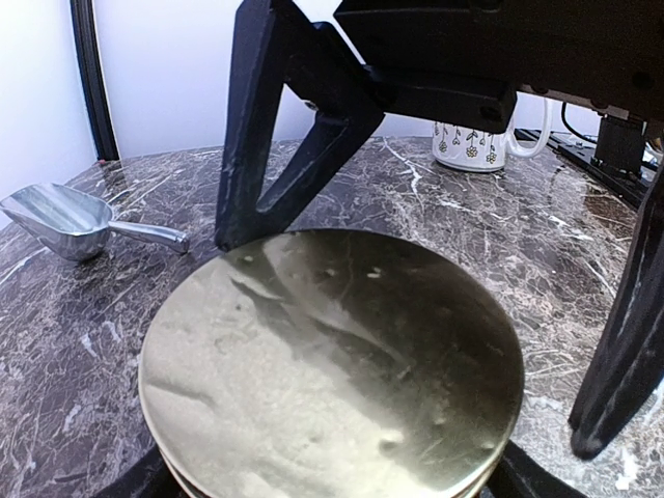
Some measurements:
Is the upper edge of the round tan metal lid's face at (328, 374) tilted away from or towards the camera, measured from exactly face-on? Away
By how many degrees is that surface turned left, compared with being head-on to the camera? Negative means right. 1
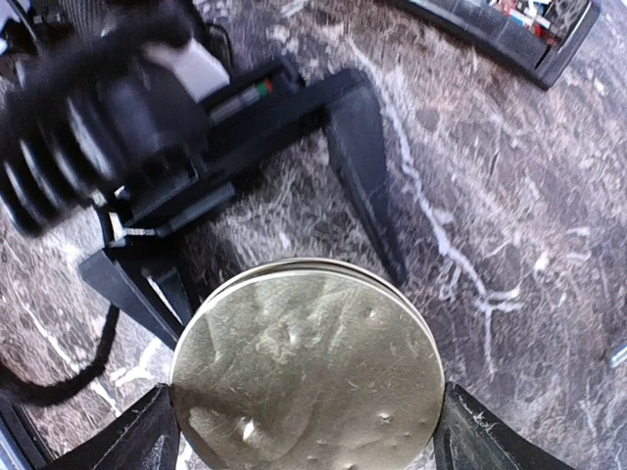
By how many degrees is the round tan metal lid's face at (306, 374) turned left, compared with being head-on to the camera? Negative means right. 3
